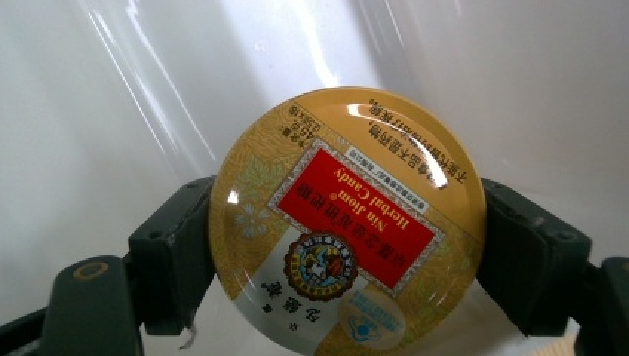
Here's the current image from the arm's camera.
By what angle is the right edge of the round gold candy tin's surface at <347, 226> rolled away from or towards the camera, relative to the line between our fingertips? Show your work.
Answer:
Normal (right, down, forward): [0.01, 0.12, -0.99]
Line between the fingertips: [1.00, 0.01, 0.01]
Result: 0°
